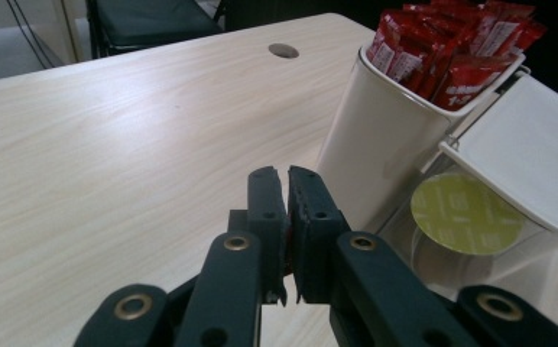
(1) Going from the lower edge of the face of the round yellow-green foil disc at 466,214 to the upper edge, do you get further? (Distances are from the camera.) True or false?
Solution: False.
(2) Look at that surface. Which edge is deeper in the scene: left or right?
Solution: The left edge.
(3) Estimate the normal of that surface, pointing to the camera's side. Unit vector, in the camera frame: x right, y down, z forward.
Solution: (-0.60, 0.47, -0.65)
